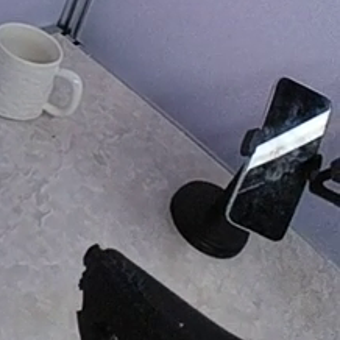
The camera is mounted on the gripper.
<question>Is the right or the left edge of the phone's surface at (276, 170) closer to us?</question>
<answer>The left edge.</answer>
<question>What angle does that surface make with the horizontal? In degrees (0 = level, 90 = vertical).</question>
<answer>54°.</answer>
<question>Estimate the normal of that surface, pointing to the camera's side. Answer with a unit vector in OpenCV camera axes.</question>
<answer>[0.17, 0.04, -0.98]</answer>
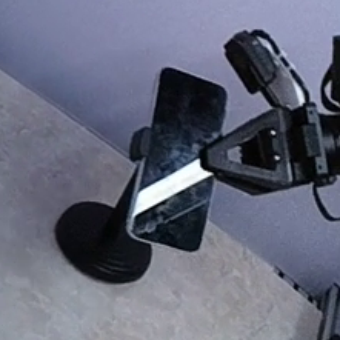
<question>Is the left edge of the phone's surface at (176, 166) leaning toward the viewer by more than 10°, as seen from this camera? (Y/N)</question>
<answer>Y</answer>
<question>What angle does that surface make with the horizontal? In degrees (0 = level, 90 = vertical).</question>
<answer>46°.</answer>
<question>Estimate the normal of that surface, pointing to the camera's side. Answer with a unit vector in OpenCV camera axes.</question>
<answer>[0.38, -0.12, -0.92]</answer>
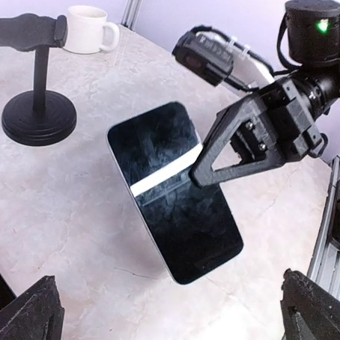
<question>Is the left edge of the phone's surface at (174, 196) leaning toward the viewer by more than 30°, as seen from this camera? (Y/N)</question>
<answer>N</answer>
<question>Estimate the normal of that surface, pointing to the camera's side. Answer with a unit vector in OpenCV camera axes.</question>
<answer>[0.23, 0.00, -0.97]</answer>
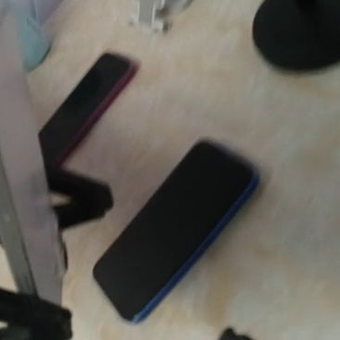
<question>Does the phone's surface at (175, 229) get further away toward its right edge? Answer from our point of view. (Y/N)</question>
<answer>N</answer>
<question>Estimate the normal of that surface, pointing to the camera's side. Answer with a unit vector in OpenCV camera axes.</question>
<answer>[-0.56, -0.47, -0.69]</answer>
